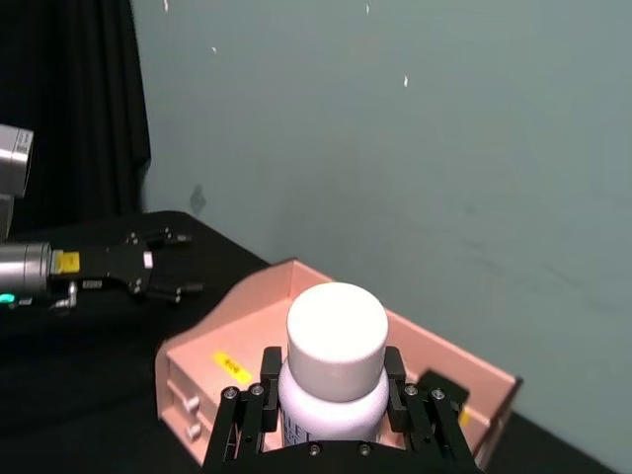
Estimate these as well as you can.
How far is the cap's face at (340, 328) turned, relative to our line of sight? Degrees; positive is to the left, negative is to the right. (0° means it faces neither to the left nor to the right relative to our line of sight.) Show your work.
Normal (right, down, forward): (0.00, -0.83, -0.56)
Result: -3
